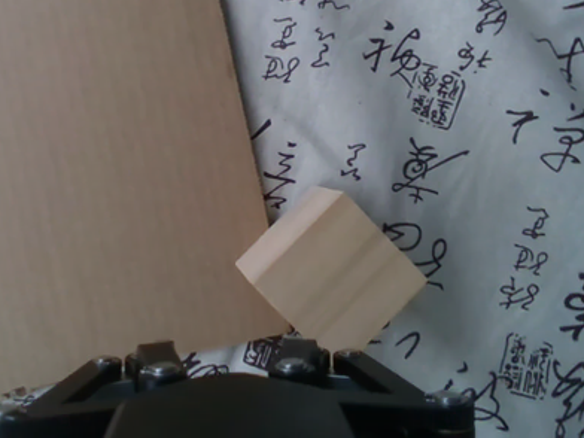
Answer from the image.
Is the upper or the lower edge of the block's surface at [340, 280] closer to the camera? upper
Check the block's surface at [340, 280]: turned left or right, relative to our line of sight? right
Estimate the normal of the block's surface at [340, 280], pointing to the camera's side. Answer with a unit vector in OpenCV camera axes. (0.19, 0.09, -0.98)
